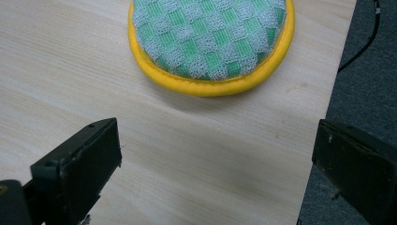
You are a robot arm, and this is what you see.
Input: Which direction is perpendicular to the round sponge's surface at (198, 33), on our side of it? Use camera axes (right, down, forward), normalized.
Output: x=-0.06, y=-0.18, z=-0.98
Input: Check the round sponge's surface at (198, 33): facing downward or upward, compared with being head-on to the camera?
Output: Up.
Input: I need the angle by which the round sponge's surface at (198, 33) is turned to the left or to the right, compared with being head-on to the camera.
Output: 4 degrees left.
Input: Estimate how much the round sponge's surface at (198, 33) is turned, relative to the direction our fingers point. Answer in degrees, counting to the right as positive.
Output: -4
